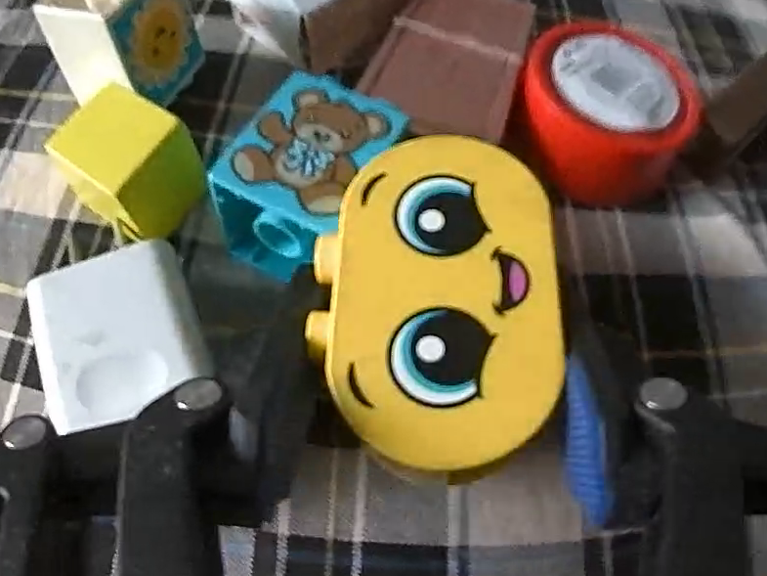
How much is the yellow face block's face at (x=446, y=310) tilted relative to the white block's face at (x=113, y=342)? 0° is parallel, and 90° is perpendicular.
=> 5 degrees
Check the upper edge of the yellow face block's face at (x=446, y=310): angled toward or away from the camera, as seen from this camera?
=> away from the camera
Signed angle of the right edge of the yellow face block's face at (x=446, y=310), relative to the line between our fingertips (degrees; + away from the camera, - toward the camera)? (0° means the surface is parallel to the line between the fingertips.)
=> 4
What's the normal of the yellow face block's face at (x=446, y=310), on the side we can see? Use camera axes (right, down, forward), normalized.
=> [0.01, -0.38, -0.93]
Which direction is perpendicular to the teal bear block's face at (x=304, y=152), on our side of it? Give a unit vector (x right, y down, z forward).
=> [0.07, -0.45, -0.89]
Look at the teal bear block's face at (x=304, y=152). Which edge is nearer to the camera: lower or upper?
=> the lower edge
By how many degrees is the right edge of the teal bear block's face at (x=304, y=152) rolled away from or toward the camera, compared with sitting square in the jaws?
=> away from the camera by 7 degrees
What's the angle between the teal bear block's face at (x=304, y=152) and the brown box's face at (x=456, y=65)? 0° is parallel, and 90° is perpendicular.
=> 3 degrees
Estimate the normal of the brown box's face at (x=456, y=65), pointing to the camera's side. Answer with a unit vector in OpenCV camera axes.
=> [0.02, -0.46, -0.89]
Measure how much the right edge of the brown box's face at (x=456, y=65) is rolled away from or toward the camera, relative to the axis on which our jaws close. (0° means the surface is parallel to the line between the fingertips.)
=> away from the camera by 4 degrees
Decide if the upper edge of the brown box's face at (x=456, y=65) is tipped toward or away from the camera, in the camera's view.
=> away from the camera
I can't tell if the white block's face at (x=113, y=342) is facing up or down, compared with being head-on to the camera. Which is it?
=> up
